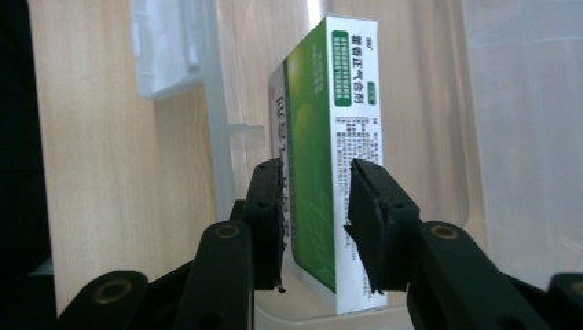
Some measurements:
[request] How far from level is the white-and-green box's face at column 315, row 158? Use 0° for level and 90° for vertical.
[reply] 73 degrees
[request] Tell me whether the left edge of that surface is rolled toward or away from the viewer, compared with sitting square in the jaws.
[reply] away from the viewer
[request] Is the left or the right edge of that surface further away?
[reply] the left edge
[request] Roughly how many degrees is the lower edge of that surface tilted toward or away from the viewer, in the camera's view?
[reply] away from the viewer by 3 degrees
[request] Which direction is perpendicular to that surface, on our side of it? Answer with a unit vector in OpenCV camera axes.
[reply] [-0.94, 0.03, -0.35]
